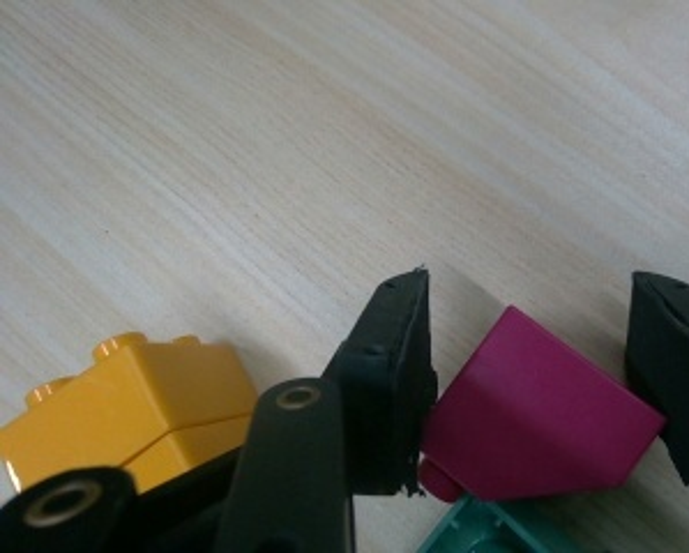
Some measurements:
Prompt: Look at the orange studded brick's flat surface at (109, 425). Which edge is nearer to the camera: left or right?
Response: right

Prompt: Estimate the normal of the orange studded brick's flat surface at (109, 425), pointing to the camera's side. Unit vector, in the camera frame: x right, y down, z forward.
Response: (-0.39, -0.16, -0.91)

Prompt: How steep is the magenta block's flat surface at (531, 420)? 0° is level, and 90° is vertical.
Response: 4°

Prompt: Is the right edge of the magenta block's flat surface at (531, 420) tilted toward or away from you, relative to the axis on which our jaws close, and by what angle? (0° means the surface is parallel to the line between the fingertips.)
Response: toward by 6°

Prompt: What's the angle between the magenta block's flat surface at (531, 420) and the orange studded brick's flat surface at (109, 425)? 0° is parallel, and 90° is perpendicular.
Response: 5°

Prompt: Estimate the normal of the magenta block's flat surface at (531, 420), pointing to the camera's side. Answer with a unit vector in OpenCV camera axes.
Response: (-0.36, -0.08, -0.93)

